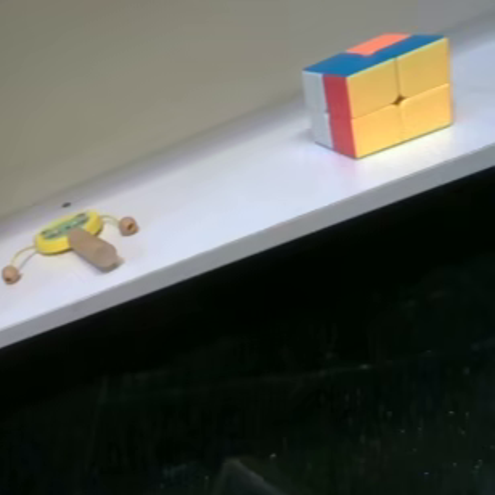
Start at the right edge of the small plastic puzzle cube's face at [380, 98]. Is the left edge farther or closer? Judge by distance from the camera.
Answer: Closer.
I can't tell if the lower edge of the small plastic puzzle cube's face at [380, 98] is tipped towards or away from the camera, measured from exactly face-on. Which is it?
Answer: Away.
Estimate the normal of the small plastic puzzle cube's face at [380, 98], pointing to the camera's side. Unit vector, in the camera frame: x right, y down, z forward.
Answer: (0.27, 0.39, -0.88)
